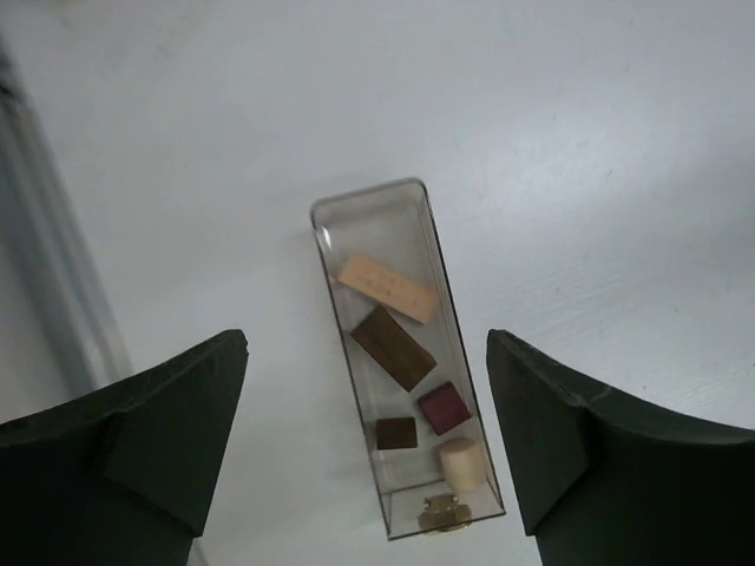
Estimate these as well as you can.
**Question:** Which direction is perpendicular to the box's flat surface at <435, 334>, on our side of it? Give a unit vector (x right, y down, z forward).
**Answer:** x=-0.04, y=-0.02, z=-1.00

